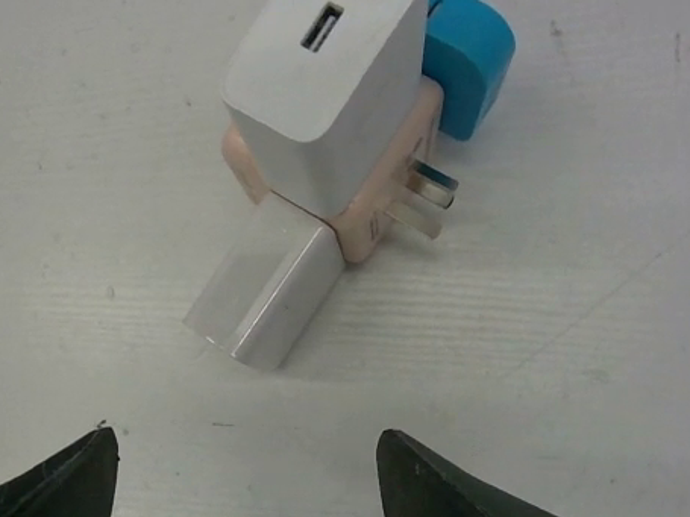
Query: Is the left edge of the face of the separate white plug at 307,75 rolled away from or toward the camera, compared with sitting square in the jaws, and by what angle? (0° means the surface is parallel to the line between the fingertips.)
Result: Away by 14 degrees.
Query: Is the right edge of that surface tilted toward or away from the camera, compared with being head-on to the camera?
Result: Toward.
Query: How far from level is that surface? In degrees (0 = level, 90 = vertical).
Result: 3 degrees.
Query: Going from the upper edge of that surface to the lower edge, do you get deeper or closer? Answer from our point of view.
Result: Closer.
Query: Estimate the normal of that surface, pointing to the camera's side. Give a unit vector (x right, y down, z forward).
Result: x=-0.09, y=-0.15, z=-0.98
